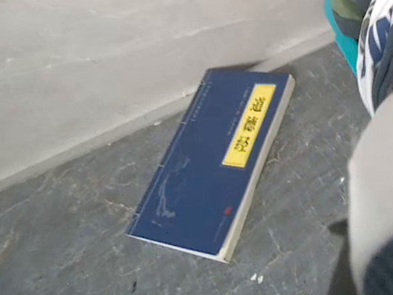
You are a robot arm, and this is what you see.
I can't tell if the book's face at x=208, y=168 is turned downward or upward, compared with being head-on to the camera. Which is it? upward
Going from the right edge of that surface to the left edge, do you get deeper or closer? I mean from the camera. deeper
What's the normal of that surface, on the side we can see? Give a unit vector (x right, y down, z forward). (-0.59, -0.42, -0.68)
